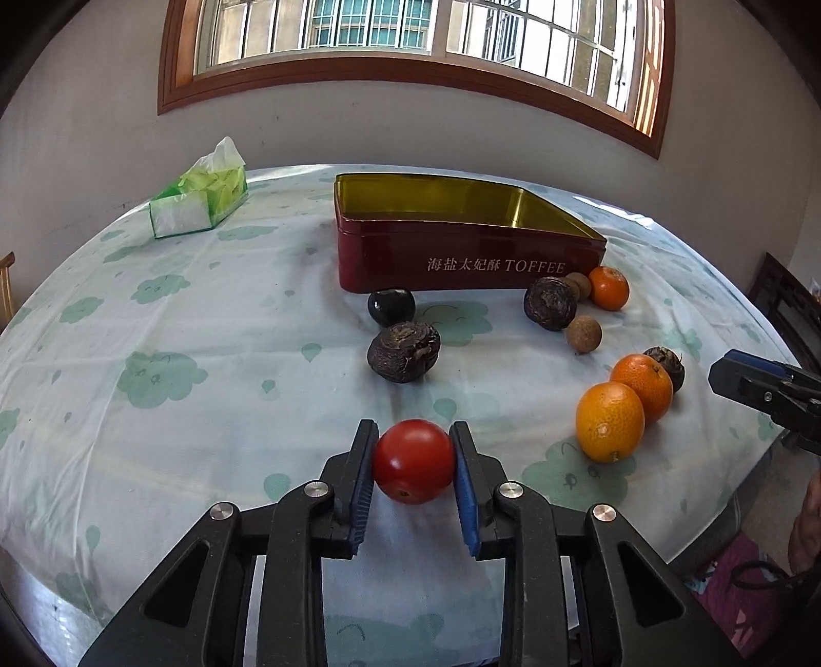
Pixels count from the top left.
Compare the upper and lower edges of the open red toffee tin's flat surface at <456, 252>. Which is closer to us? upper
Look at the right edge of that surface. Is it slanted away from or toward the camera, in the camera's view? away
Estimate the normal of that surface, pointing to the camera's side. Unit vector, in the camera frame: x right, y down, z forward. [0.23, 0.61, -0.76]
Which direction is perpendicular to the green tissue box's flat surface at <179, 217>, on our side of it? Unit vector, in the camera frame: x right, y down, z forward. [0.15, 0.56, -0.81]
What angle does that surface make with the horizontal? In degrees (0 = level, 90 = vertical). 85 degrees
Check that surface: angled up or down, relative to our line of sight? down
